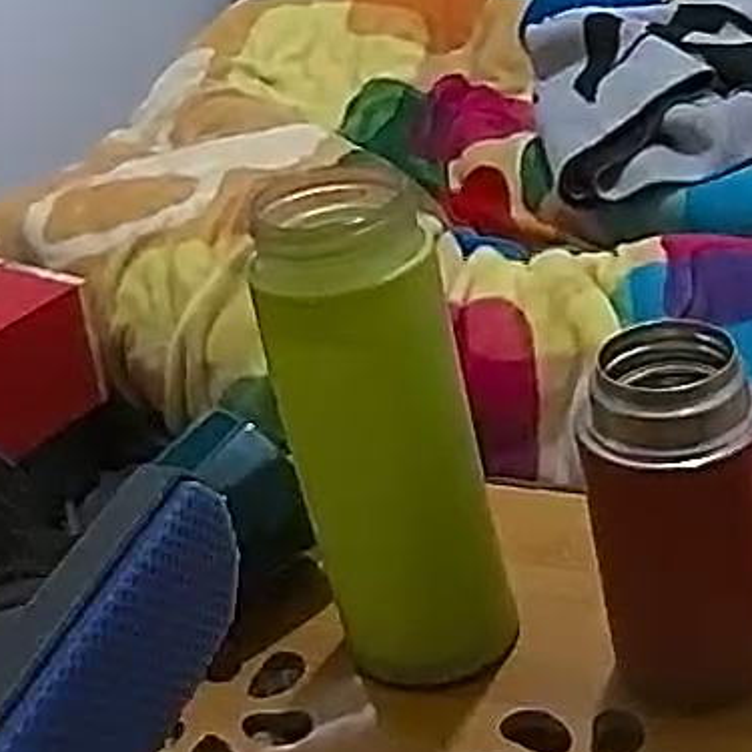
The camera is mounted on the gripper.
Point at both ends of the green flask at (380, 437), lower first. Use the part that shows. (455, 688) and (317, 183)
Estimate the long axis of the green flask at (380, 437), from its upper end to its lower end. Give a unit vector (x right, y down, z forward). (0.21, 0.87, 0.45)
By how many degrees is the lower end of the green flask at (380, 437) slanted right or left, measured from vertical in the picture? 15° right
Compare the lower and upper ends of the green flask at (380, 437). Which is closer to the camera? Upper
